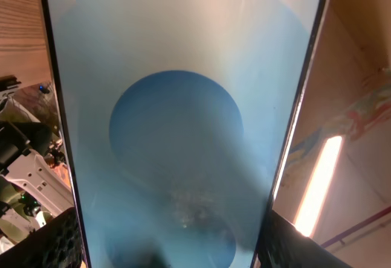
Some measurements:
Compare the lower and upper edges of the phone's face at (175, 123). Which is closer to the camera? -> Upper.
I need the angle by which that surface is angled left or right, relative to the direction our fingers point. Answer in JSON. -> {"direction": "left", "degrees": 2}
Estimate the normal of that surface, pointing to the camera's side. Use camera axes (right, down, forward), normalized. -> x=0.06, y=0.40, z=-0.91
